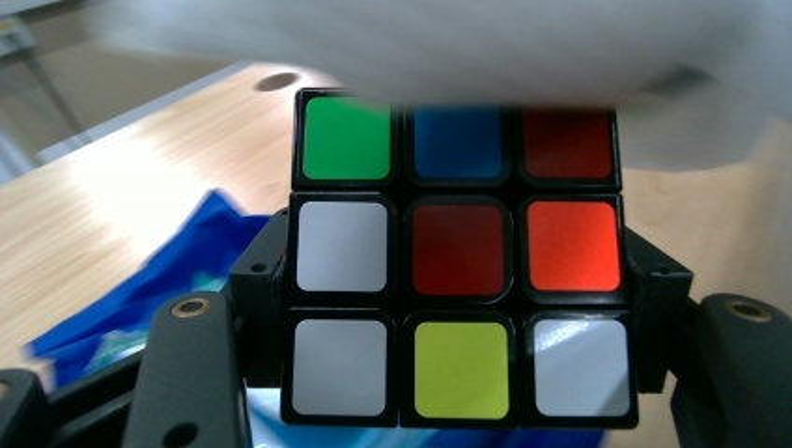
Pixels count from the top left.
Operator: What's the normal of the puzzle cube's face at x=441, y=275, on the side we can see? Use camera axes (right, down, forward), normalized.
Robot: x=-0.06, y=-0.08, z=-1.00
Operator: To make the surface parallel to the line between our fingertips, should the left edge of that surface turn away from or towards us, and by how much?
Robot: Turn it 3° towards us
